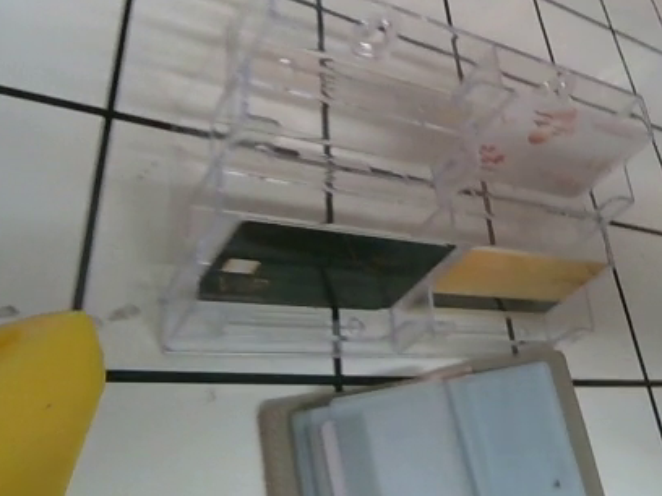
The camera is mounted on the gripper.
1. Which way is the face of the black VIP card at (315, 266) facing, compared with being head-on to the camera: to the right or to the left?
to the right
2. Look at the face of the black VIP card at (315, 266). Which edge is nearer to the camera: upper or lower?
the upper edge
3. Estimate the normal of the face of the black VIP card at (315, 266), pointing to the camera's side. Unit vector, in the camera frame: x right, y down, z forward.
(0.16, 0.86, -0.48)
